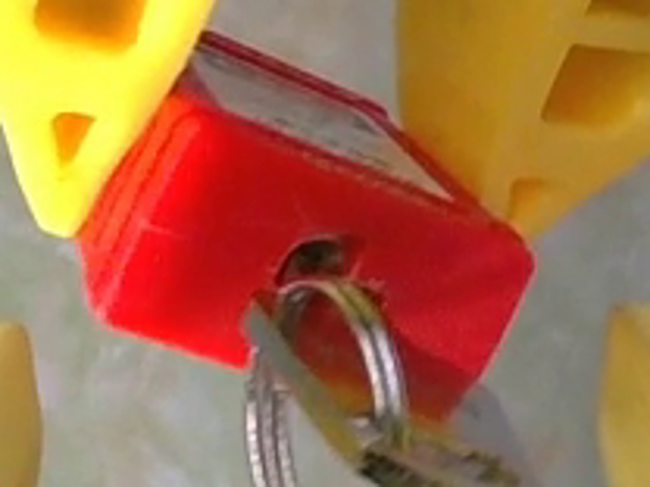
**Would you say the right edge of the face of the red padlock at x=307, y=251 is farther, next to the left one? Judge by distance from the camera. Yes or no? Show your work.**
Normal (right, down, forward): (0.31, 0.44, -0.85)
Result: Yes.

